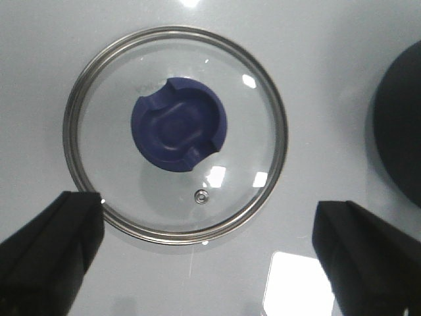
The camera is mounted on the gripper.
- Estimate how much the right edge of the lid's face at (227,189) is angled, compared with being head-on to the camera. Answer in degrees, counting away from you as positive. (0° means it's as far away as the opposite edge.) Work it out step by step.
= Normal (right, down, forward): [0.08, -0.05, -1.00]
Result: 8
